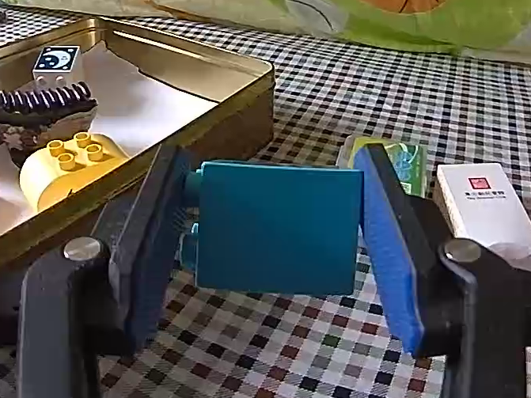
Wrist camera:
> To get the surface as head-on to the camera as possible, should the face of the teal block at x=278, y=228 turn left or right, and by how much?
0°
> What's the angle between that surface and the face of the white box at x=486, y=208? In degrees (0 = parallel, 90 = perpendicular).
63°
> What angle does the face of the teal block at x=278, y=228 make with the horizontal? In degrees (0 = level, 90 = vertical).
63°
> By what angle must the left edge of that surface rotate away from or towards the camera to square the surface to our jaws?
turn it towards the camera by 1°
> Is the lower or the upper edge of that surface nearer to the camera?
the upper edge
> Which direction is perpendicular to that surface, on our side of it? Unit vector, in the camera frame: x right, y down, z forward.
(-0.02, 0.21, -0.98)
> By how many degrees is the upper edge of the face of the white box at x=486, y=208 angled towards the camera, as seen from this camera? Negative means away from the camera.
-53
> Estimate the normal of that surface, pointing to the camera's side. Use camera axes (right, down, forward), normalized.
(0.02, -0.78, -0.63)
